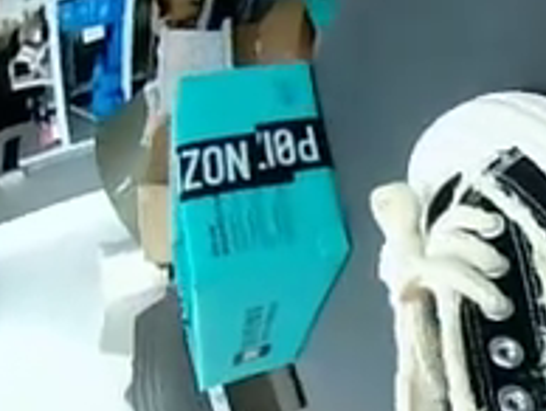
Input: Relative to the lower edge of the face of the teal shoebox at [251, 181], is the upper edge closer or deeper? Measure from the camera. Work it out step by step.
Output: Normal (right, down, forward): (0.13, -0.50, -0.86)
Result: deeper
